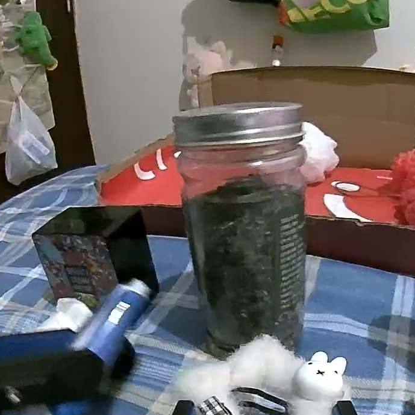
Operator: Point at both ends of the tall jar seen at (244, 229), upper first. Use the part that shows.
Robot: (235, 104) and (254, 354)
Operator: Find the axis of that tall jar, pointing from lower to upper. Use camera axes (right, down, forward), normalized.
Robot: (-0.12, -0.94, -0.33)
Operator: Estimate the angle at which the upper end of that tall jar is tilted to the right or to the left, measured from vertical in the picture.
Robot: To the left by 4 deg
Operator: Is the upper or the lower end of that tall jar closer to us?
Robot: The upper end
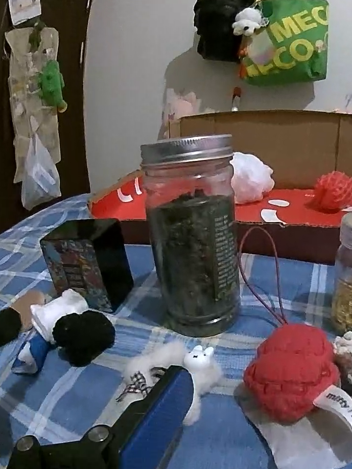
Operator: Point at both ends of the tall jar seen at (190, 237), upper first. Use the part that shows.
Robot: (179, 137) and (210, 336)
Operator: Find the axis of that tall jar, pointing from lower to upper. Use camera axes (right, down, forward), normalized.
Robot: (-0.18, -0.93, -0.33)
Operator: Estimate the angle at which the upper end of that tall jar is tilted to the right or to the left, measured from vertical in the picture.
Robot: To the left by 9 deg
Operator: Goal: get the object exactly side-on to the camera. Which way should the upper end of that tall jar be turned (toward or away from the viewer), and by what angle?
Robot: Turn it away from the viewer by 23 deg
